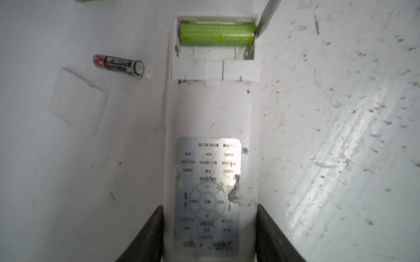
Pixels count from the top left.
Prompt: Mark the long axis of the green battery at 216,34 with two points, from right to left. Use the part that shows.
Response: 254,35 and 179,34

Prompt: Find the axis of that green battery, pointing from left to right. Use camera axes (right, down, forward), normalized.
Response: (0.99, 0.07, -0.08)

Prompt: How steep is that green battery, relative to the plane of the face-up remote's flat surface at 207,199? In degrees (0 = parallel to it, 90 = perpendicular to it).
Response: 3°.

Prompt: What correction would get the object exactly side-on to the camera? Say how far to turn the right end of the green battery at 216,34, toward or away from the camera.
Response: Turn it 4° away from the camera.

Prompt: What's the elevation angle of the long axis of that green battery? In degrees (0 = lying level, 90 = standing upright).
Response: 10°.

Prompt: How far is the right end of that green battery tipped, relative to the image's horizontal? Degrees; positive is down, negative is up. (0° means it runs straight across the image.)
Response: 1

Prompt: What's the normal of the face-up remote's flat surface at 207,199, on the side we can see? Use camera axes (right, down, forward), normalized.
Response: (-0.03, -0.01, -1.00)

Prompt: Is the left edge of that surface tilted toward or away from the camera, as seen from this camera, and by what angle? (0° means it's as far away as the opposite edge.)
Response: 3° away from the camera.

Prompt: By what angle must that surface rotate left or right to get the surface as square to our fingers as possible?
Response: Turn it 3° right.

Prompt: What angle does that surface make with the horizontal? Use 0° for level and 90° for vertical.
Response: 13°.

